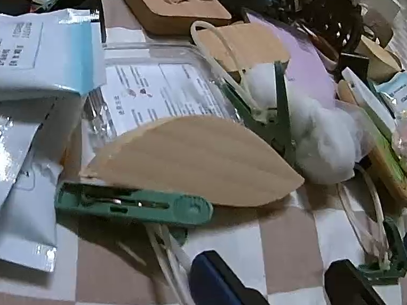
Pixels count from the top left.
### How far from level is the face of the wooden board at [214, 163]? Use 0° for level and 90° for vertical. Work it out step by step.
Normal (right, down, forward): x=0.57, y=0.06, z=-0.82
Up: x=0.43, y=-0.52, z=-0.74
Result: 35°

